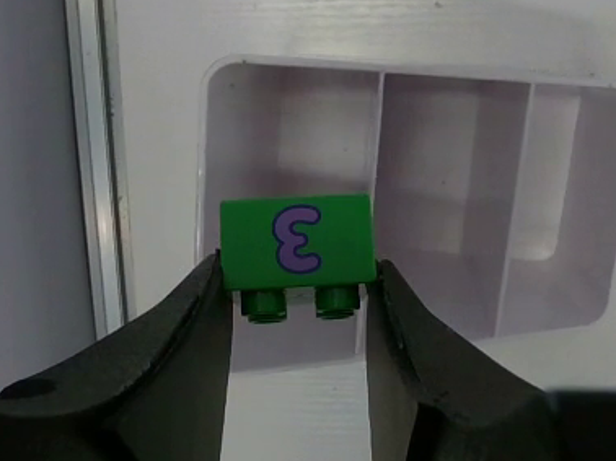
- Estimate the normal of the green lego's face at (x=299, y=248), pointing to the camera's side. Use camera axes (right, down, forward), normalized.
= x=-0.01, y=-0.09, z=-1.00
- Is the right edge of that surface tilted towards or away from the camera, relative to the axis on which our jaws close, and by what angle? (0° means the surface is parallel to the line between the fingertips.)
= 1 degree away from the camera
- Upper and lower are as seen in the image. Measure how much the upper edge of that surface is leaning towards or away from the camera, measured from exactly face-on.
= 4 degrees away from the camera
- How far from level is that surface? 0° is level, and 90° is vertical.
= 23 degrees
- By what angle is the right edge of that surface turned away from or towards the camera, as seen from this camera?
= 1 degree towards the camera
